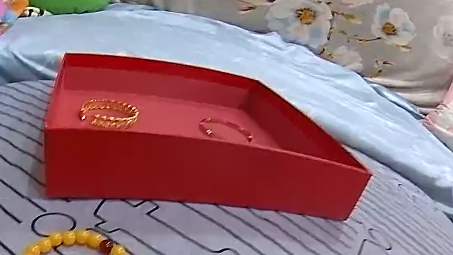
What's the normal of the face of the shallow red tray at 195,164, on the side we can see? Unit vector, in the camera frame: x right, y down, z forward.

x=0.31, y=0.43, z=-0.85

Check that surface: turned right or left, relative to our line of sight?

Right.

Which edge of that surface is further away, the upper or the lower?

Lower.

